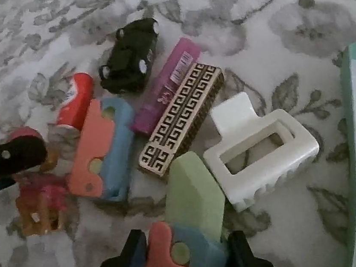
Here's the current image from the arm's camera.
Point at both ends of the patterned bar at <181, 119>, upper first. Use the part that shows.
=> <213, 65> and <149, 174>
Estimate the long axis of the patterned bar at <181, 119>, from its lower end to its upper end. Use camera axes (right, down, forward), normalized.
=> x=0.48, y=-0.83, z=0.27
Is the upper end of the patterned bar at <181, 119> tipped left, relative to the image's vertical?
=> no
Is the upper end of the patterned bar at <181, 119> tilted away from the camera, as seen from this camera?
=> yes
